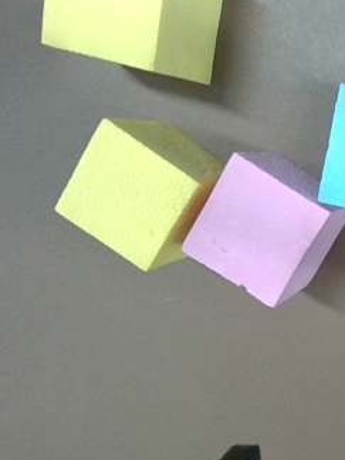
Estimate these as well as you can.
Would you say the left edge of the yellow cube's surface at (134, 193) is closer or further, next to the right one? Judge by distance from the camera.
Further.
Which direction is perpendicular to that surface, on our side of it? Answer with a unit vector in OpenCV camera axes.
x=-0.49, y=0.14, z=-0.86
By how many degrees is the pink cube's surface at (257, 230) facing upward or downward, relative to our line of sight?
9° down.
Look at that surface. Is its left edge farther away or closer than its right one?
Farther away.
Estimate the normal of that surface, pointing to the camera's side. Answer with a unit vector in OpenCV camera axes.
x=-0.50, y=0.14, z=-0.85
